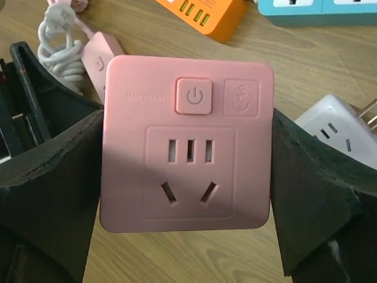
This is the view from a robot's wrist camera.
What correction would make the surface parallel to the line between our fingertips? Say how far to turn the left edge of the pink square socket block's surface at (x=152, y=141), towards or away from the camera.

turn it away from the camera by 9°

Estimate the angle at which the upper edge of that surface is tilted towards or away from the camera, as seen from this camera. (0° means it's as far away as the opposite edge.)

towards by 6°

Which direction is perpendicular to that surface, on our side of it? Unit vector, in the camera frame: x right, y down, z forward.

(0.13, 0.10, -0.99)

